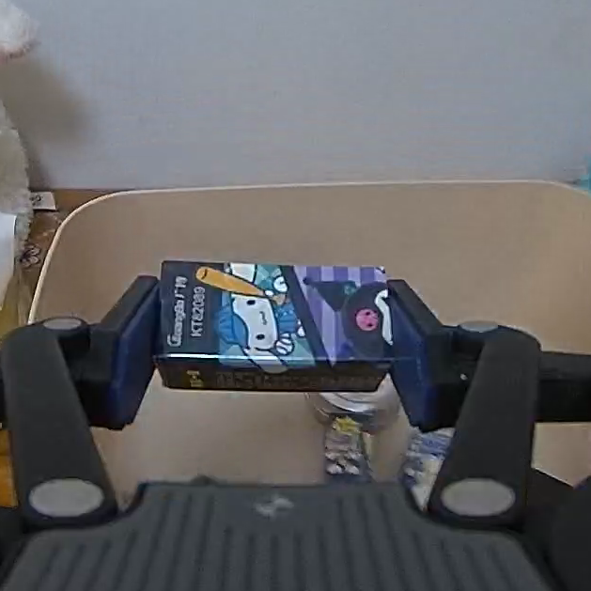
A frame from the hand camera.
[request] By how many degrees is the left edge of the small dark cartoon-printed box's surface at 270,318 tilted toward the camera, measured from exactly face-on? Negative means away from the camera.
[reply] 3
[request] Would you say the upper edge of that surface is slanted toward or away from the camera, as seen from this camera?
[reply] away from the camera
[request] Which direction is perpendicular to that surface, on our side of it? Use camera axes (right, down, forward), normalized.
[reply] [0.08, -0.52, -0.85]
